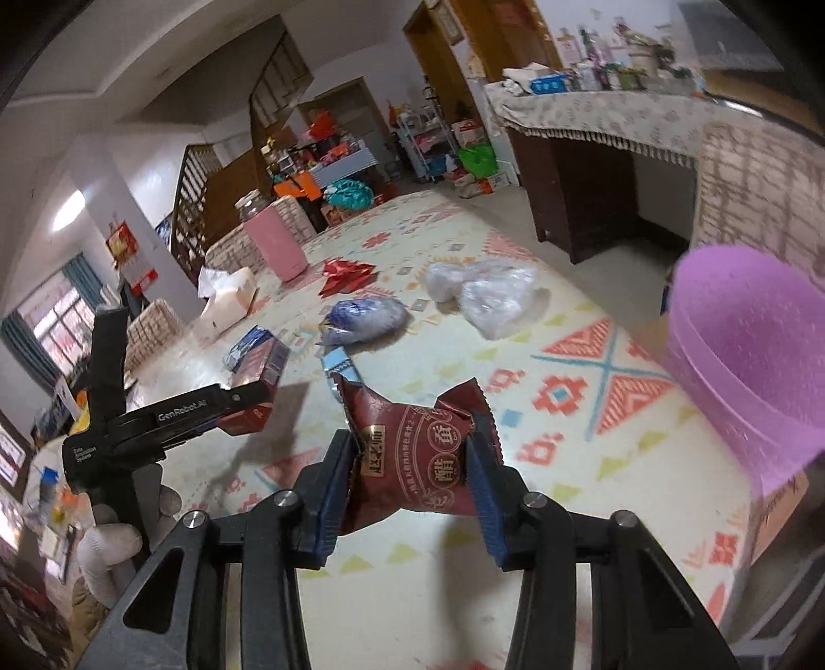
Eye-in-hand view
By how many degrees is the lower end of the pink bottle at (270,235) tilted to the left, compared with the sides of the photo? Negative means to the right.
-33
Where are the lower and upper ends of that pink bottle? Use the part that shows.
(297,276) and (245,195)
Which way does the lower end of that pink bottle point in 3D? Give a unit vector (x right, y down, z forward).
x=0.39, y=0.73, z=0.56
